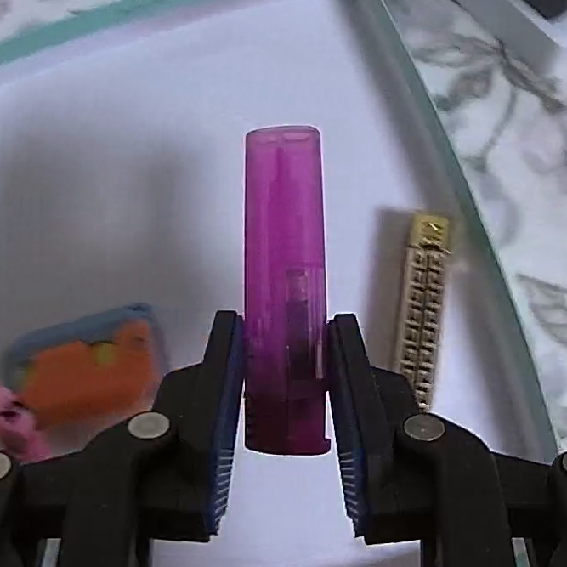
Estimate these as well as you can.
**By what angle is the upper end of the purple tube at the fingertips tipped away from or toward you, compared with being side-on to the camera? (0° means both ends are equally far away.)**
Away from me by 7 degrees

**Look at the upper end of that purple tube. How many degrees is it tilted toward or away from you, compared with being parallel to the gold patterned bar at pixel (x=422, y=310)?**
Toward me by 8 degrees

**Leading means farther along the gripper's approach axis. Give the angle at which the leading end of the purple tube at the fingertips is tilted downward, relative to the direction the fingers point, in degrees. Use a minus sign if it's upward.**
-58

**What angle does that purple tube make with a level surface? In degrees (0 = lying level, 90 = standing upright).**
8 degrees

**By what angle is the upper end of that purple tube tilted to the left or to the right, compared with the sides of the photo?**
0 degrees

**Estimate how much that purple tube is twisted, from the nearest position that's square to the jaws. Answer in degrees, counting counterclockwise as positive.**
0

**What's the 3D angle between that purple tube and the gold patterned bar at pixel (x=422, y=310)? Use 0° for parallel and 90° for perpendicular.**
13 degrees

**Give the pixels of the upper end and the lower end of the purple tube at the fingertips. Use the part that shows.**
(x=285, y=126) and (x=285, y=456)

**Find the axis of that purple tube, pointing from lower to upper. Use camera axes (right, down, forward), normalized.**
[0.00, -0.99, 0.13]

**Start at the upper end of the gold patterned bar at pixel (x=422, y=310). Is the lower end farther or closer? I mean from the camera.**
Closer

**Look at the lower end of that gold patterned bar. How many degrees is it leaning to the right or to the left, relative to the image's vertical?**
To the left by 5 degrees

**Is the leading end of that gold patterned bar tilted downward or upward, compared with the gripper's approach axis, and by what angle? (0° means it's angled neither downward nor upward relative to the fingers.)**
Upward by 50 degrees

